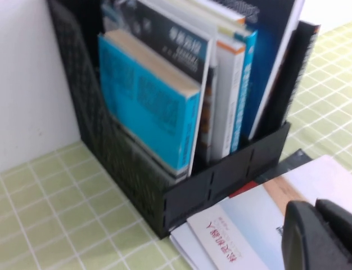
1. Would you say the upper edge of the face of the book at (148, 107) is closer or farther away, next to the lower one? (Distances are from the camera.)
Closer.
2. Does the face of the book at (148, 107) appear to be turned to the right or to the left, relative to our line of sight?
Left.
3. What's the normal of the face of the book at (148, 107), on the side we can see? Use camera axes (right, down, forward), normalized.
x=-0.76, y=0.35, z=-0.54
